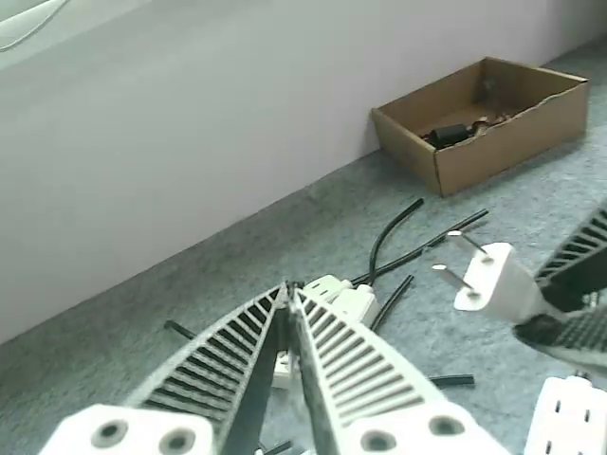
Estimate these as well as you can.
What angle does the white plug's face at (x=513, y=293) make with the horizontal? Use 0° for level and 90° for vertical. 74°
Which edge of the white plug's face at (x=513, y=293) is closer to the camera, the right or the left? the left edge
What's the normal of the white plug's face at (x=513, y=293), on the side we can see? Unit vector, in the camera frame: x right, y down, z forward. (0.50, -0.01, -0.86)
